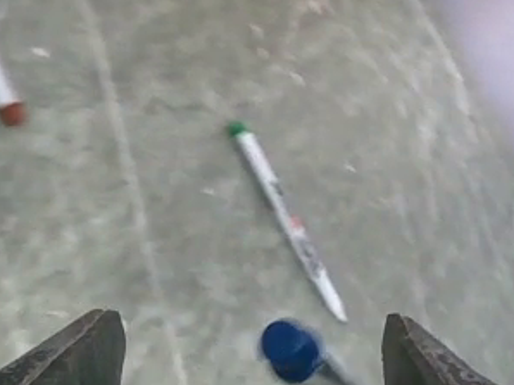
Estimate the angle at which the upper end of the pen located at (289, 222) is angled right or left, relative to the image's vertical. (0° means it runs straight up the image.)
left by 28°

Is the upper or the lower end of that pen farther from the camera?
the lower end

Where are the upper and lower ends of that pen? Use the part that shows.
(235, 121) and (343, 322)

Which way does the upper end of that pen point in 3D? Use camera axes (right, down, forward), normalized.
x=-0.48, y=-0.87, z=-0.11

